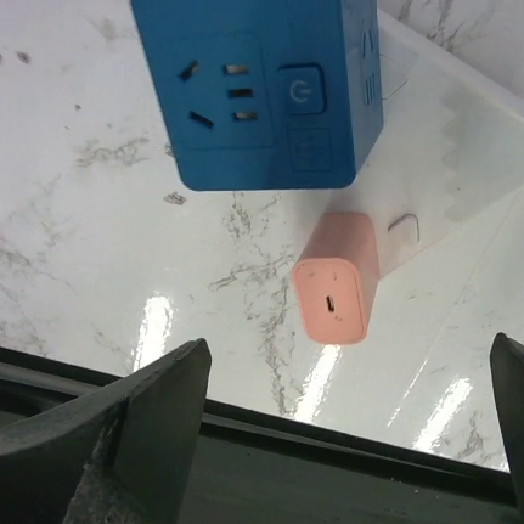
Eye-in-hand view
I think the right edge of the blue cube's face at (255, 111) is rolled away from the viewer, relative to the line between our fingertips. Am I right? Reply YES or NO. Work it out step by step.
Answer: Normal (right, down, forward): [-0.35, 0.49, -0.80]
Line between the fingertips: [0.98, -0.01, -0.19]
Result: NO
